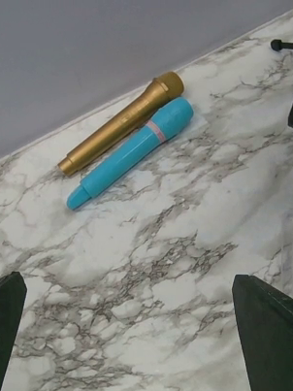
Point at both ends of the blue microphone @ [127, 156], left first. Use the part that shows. [67, 206] and [190, 104]
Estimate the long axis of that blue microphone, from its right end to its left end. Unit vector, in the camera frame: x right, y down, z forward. x=-0.77, y=0.64, z=-0.08
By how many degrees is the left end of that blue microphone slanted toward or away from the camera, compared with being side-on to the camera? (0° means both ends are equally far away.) 6 deg toward
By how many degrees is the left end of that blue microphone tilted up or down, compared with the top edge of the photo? 40 deg down
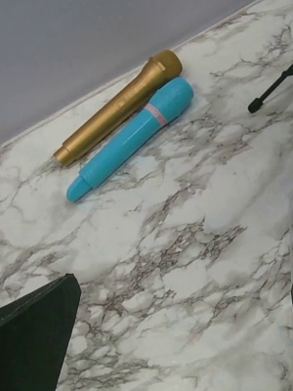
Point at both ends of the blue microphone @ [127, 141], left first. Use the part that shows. [68, 199] and [188, 82]
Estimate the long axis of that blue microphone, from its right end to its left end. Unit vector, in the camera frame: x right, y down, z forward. x=-0.71, y=0.70, z=-0.03
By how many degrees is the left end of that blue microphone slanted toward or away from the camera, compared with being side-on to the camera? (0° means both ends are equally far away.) 6 deg toward
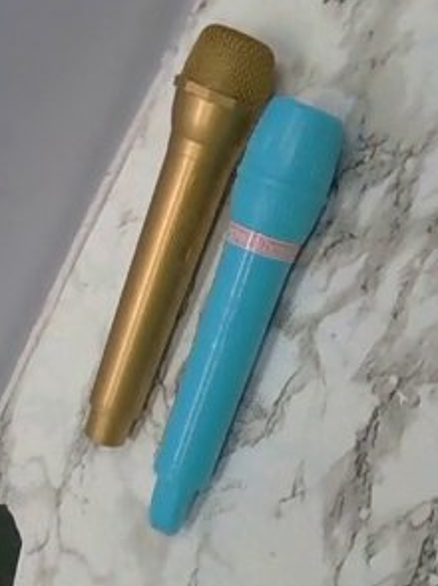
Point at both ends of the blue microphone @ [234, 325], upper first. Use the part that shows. [310, 105] and [162, 531]
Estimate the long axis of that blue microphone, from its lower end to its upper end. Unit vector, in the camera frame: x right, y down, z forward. x=0.32, y=-0.93, z=-0.19
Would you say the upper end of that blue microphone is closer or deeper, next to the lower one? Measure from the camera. closer
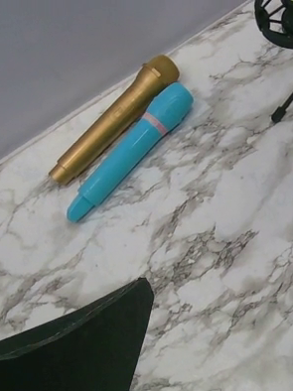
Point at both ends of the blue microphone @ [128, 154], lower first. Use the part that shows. [70, 220] and [185, 89]
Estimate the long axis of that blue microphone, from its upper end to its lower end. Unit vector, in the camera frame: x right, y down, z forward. x=-0.64, y=0.77, z=0.01
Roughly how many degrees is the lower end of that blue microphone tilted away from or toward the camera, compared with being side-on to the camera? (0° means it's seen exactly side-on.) 3 deg toward
